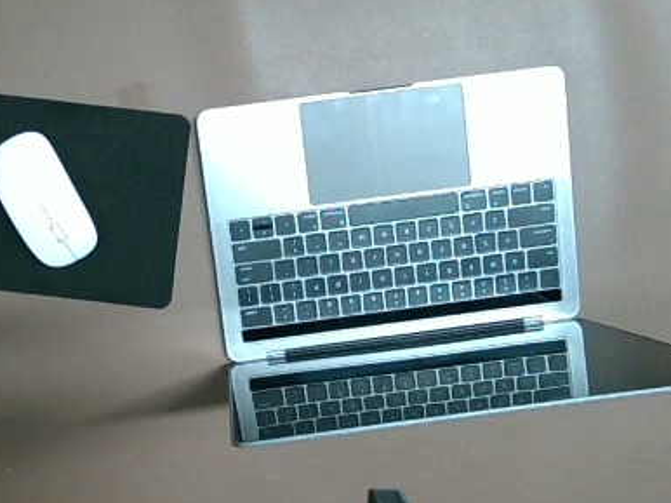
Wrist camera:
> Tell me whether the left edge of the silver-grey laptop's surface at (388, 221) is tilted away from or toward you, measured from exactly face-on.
Toward me
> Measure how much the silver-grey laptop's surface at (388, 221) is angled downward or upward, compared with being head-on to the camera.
4° downward
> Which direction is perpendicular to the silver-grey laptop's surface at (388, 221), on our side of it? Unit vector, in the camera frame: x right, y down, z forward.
[0.18, 0.10, -0.98]
